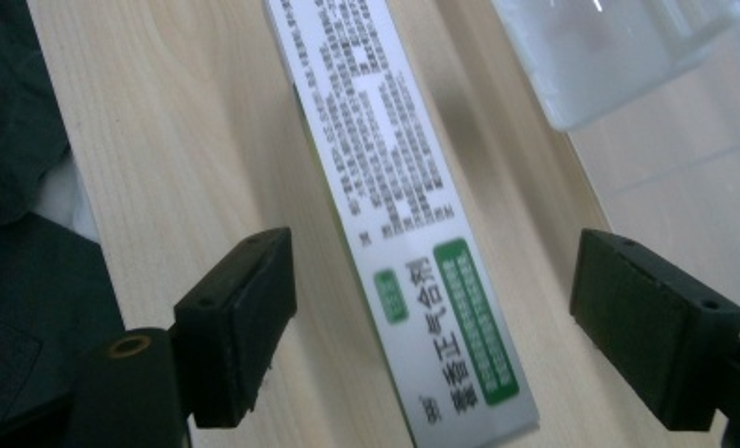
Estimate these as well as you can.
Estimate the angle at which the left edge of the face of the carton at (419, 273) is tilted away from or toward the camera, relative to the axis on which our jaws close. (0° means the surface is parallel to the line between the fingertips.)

6 deg toward.

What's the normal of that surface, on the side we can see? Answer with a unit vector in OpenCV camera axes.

x=0.04, y=-0.12, z=-0.99

